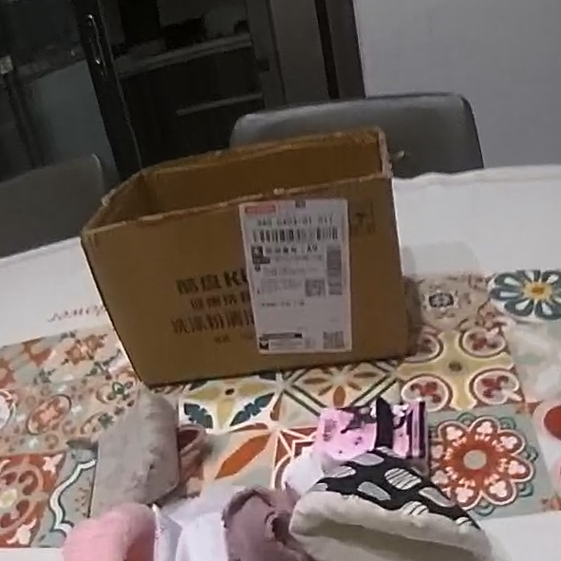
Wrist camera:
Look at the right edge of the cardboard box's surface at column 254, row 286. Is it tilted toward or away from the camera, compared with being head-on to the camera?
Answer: Toward the camera
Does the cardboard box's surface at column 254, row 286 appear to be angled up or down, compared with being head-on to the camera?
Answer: Down
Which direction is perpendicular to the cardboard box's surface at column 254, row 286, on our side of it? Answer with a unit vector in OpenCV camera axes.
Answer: x=-0.11, y=0.49, z=-0.86
